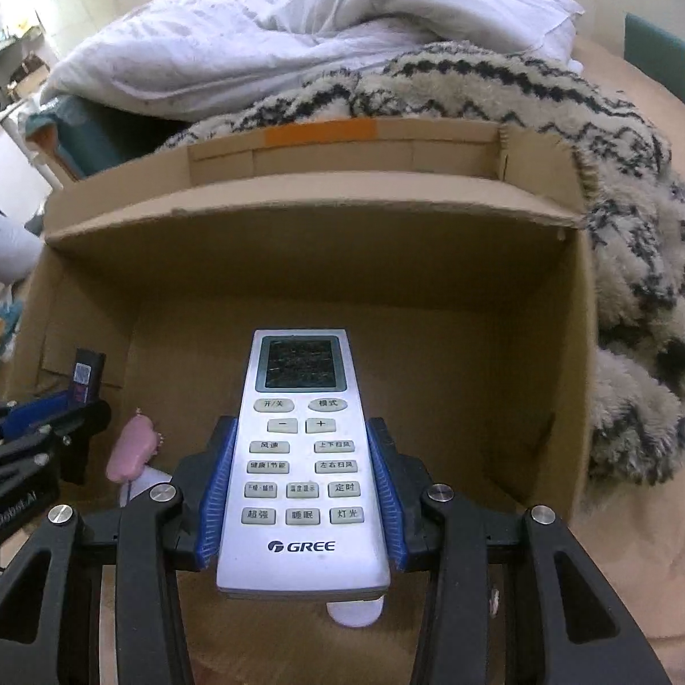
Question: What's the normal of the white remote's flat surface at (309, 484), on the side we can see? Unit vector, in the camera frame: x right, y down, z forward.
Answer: [0.05, -0.83, -0.56]

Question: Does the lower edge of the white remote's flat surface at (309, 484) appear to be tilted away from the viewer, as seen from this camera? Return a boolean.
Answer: False

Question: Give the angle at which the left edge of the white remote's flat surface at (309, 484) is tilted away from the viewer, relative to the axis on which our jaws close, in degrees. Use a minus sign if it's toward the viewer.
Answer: 1

